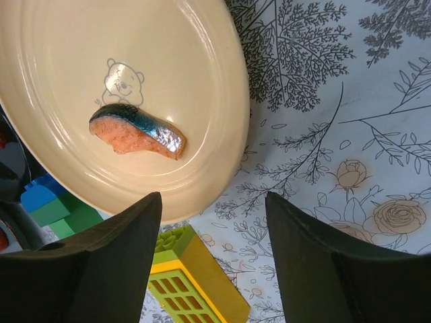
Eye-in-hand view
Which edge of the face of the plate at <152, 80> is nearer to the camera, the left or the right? right
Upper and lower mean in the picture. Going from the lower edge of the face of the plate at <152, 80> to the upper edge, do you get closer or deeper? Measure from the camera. closer
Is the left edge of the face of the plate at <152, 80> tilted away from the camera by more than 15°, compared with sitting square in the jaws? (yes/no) yes
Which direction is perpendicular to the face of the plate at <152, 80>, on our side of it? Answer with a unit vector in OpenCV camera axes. x=-0.40, y=0.41, z=-0.82
